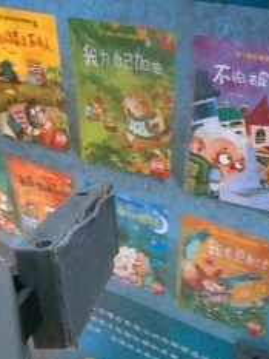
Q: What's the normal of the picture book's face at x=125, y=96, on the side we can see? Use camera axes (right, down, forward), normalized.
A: (-0.53, 0.36, -0.77)
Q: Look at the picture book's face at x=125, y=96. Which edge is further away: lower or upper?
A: lower
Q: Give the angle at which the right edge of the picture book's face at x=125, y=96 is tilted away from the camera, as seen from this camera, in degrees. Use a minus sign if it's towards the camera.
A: -34
